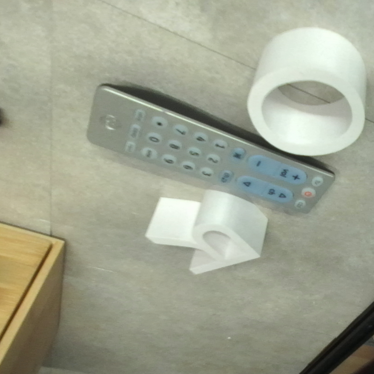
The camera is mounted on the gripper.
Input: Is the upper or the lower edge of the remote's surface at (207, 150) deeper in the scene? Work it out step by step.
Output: Normal (right, down, forward): x=-0.17, y=0.71, z=-0.68
Result: lower
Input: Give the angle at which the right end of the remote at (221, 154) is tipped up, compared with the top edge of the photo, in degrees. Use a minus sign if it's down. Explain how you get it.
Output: Ends: right (327, 197); left (92, 101)
Result: -22
